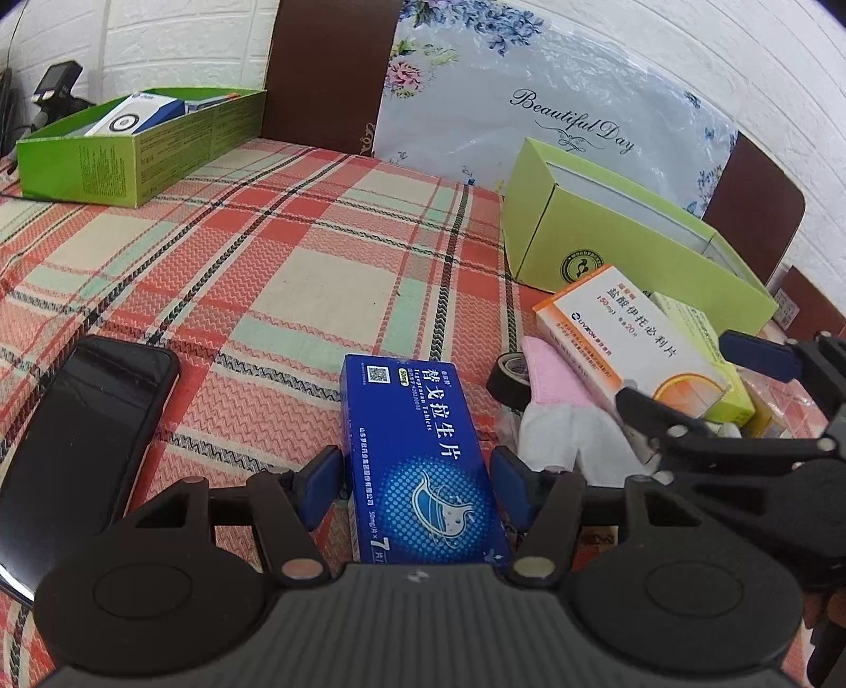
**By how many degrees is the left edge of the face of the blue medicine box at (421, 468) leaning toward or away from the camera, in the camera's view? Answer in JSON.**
{"direction": "toward", "degrees": 13}

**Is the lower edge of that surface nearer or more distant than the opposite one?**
nearer

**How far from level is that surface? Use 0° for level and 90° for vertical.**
5 degrees

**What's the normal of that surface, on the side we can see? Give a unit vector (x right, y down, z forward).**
[0.19, -0.76, -0.63]

